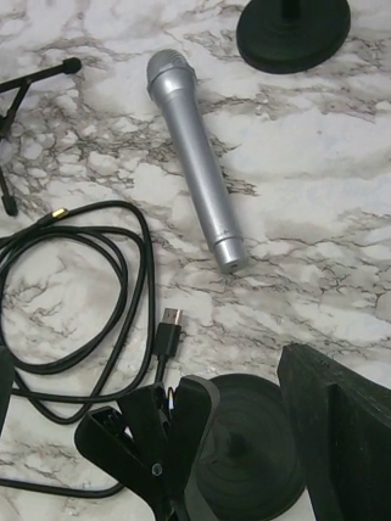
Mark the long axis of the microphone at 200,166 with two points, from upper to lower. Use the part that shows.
161,51 and 235,271
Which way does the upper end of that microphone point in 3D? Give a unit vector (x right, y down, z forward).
[-0.27, -0.89, 0.37]
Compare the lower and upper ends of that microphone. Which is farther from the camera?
upper
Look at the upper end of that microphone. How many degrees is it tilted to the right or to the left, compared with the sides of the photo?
19° left
